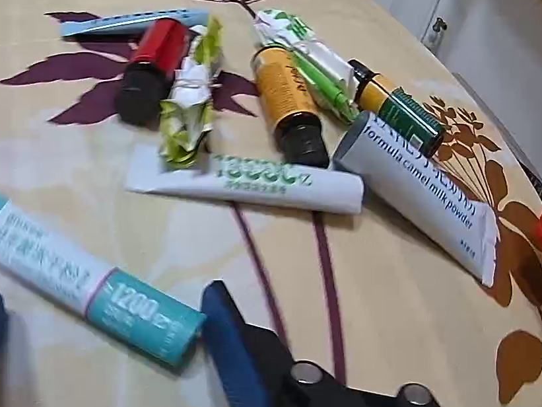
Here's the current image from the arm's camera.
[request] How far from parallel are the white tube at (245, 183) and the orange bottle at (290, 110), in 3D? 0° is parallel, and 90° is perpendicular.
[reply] 78°
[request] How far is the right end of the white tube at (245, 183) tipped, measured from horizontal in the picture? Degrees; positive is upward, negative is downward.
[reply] -5
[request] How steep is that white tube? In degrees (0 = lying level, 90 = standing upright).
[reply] 8°
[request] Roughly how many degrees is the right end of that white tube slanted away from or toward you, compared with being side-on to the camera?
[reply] away from me by 8°
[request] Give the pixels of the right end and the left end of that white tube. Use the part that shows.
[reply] (363, 193) and (126, 174)
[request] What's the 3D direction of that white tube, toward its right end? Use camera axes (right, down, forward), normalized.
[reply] x=0.98, y=0.08, z=0.19
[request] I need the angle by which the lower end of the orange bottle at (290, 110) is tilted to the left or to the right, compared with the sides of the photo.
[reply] to the right by 22°
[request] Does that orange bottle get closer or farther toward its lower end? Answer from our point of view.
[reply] closer
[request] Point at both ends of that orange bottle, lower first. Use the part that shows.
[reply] (312, 173) and (263, 48)
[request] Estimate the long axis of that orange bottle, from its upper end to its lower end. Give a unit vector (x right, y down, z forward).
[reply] x=0.23, y=0.87, z=-0.43
